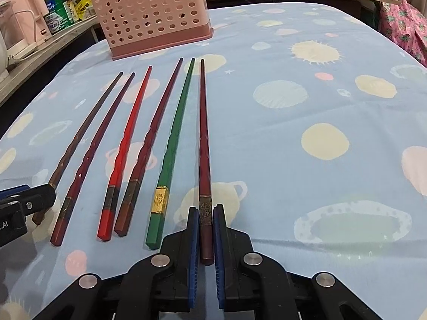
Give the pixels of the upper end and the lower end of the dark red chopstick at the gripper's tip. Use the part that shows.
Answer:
(202, 59) and (207, 265)
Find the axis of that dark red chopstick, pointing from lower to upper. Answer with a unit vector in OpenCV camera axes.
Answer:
x=-0.04, y=-0.72, z=0.70
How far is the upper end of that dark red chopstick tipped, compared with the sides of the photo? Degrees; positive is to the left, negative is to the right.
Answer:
1
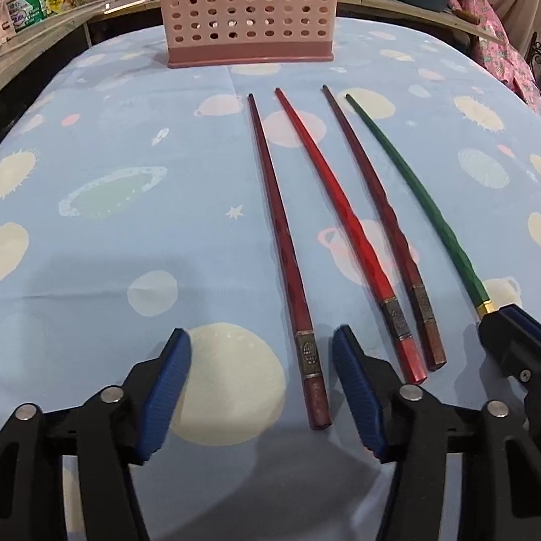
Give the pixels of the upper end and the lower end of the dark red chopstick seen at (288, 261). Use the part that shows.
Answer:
(249, 94) and (321, 429)
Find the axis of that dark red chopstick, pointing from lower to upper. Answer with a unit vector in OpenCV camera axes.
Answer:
x=-0.15, y=-0.85, z=0.51
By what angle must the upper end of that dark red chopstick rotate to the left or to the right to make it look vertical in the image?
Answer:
Turn it to the right by 12°
